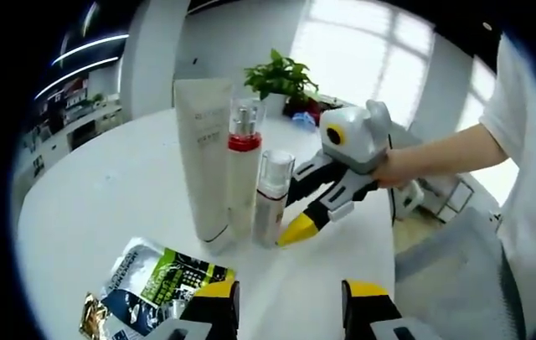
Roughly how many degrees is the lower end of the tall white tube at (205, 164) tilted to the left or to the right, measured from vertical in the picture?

5 deg right.

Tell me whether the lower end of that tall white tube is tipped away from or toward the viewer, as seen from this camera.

Away.

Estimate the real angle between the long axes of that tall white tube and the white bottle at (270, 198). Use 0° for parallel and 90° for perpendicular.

6 deg.

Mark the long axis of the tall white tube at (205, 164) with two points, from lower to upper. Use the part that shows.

(219, 251) and (204, 77)

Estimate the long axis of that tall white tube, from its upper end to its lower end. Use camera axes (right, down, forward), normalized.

x=-0.09, y=0.87, z=0.49

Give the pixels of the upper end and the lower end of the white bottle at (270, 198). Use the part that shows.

(280, 150) and (262, 245)

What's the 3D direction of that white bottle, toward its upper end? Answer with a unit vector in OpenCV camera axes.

x=0.15, y=-0.90, z=-0.40

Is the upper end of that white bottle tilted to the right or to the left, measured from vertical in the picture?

Right.

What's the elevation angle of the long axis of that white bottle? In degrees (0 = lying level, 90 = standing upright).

85 deg.

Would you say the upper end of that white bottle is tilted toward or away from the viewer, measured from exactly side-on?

Toward.

